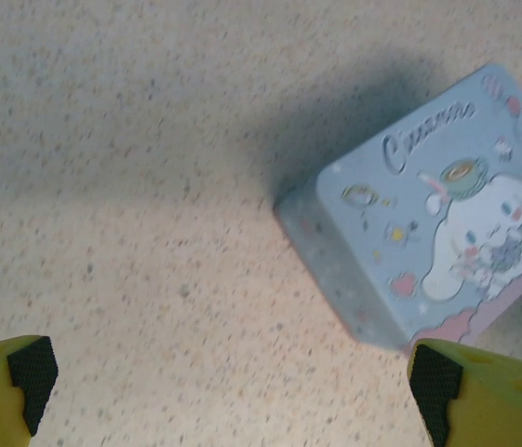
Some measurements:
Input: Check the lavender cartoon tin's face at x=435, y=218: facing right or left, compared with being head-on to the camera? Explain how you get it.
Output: Normal (right, down, forward): x=0.31, y=-0.16, z=-0.94
Result: right
